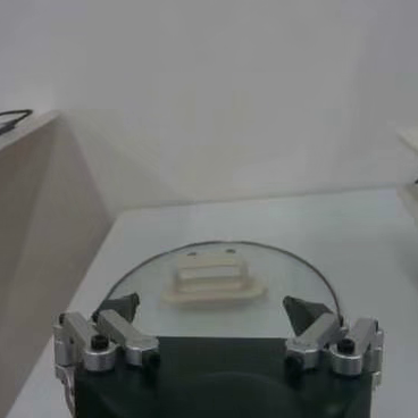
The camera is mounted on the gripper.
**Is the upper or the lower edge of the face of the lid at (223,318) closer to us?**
the lower edge

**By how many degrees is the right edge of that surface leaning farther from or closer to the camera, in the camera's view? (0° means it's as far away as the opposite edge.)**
7 deg closer to the camera

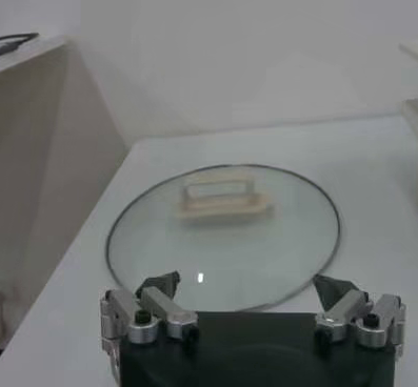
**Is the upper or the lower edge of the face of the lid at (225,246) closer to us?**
the lower edge

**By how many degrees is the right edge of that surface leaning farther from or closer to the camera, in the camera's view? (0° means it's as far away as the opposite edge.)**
11 deg closer to the camera

